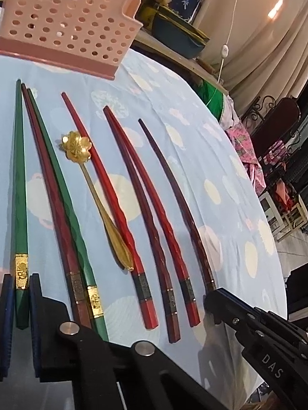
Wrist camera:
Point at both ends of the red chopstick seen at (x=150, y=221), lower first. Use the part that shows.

(x=174, y=342) and (x=104, y=106)

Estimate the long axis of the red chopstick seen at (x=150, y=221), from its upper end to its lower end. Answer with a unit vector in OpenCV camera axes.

(0.30, 0.85, -0.43)

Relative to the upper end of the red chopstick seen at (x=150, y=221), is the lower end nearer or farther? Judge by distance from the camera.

Nearer.

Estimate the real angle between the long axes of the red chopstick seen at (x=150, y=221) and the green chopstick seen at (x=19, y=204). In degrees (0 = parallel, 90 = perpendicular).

3 degrees.

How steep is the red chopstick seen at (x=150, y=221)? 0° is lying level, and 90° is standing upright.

1 degree.

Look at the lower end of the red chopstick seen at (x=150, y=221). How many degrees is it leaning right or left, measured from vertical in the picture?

Right by 16 degrees.

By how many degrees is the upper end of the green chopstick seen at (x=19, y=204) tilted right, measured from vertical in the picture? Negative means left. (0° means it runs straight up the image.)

-1

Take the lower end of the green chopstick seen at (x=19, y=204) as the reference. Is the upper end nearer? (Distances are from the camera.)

Nope.

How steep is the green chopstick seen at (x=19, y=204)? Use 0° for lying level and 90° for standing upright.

2 degrees.

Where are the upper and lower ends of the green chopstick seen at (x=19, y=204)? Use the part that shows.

(x=18, y=79) and (x=21, y=329)

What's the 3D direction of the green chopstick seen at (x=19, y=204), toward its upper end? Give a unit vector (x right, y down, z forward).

(-0.29, -0.83, 0.47)

